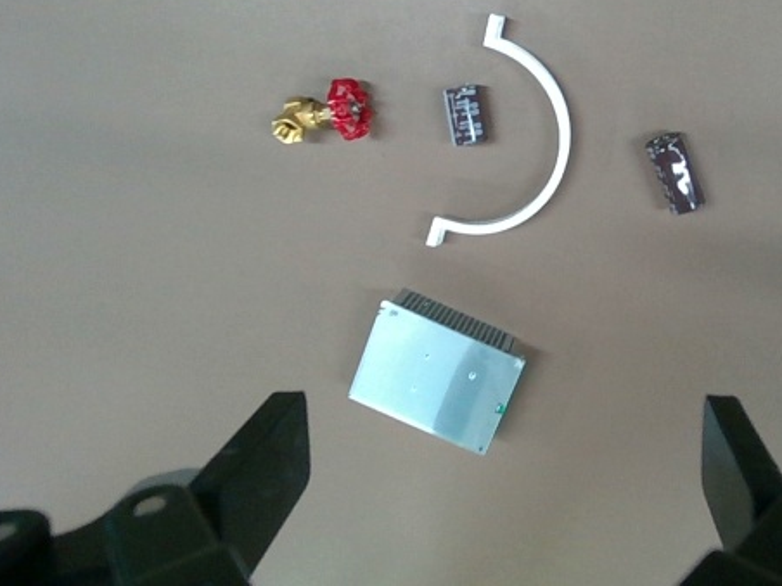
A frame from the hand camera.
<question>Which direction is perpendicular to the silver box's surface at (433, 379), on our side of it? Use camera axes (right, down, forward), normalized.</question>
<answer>x=-0.32, y=0.34, z=-0.88</answer>
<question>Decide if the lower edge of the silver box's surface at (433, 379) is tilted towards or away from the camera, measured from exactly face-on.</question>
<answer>away</answer>
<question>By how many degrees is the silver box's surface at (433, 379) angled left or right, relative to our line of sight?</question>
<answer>17 deg left</answer>
